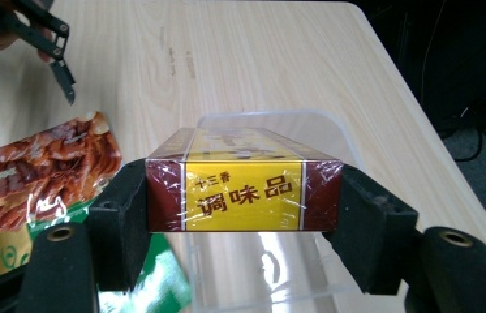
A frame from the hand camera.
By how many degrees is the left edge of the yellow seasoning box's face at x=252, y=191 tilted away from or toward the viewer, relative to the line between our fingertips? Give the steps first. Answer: Normal (right, down, forward): x=0.14, y=0.18, z=-0.97
Line between the fingertips: x=0.99, y=0.01, z=0.12
Result: 1 deg toward
